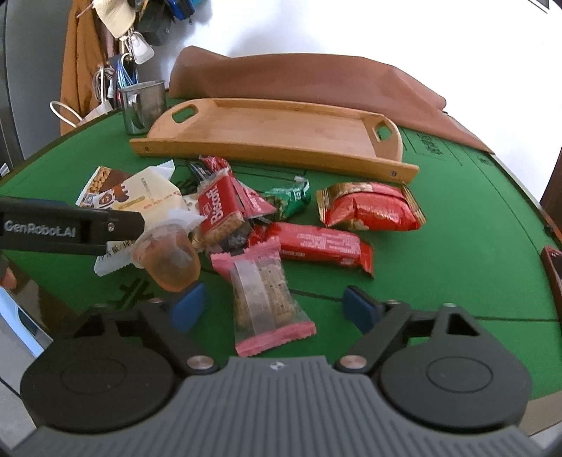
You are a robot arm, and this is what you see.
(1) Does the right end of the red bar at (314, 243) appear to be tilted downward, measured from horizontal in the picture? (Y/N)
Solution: Y
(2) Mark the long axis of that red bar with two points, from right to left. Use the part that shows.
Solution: (376, 258) and (251, 227)
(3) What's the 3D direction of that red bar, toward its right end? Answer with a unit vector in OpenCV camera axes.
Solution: (0.96, 0.24, -0.16)
